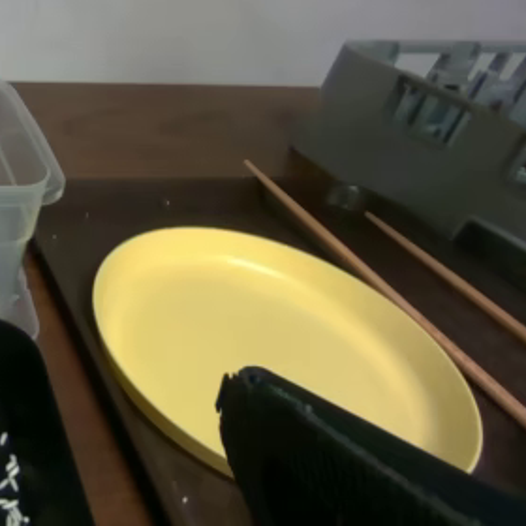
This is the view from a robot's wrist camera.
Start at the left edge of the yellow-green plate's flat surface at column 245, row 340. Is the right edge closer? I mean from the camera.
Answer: No.
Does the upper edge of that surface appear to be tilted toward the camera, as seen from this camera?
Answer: No.
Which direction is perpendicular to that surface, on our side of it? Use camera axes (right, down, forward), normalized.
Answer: [0.36, -0.77, -0.52]
